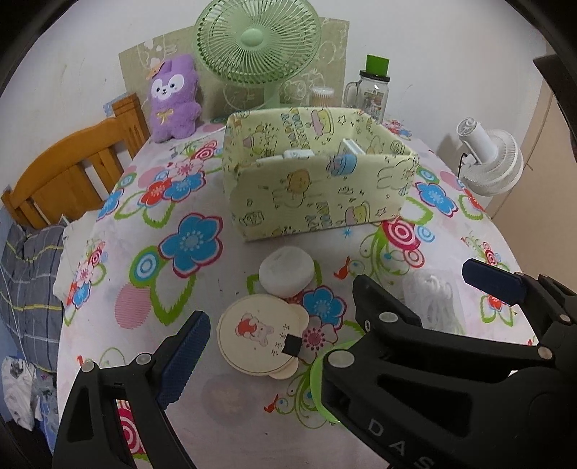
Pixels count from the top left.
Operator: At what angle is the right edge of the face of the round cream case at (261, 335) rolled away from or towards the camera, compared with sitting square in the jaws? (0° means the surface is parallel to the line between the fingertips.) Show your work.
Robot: Normal (right, down, forward): (-0.04, -0.63, -0.77)
Line between the fingertips: (1.00, 0.01, 0.00)
Result: 2° towards
